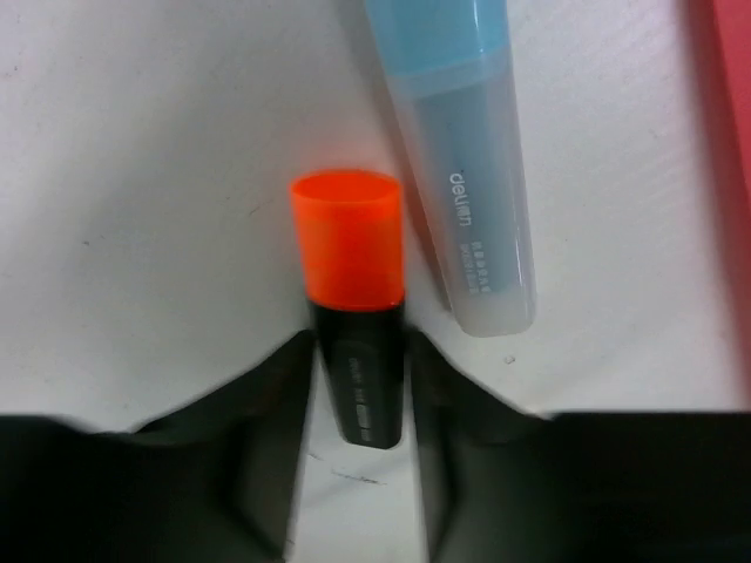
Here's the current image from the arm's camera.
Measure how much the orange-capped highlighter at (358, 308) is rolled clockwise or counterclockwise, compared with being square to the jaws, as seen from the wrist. 4 deg counterclockwise
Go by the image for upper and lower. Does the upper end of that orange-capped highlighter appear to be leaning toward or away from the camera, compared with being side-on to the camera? toward the camera
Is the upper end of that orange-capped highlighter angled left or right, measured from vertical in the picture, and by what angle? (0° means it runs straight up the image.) 7 deg left
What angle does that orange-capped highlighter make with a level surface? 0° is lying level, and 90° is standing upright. 4 deg
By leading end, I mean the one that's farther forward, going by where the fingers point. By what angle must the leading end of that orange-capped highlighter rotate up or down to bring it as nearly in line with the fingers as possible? turn it 75 deg down
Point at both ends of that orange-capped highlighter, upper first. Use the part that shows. (340, 169) and (376, 450)
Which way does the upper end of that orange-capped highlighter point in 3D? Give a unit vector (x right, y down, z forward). (-0.08, -0.81, -0.58)
